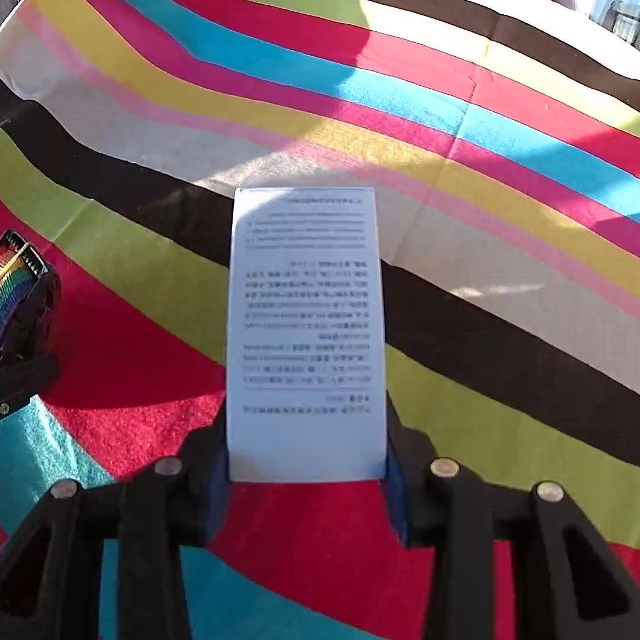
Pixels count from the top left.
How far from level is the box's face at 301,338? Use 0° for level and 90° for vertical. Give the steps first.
Normal (right, down, forward): x=0.02, y=-0.18, z=-0.98
Up: x=0.05, y=-0.52, z=-0.85
Result: 21°

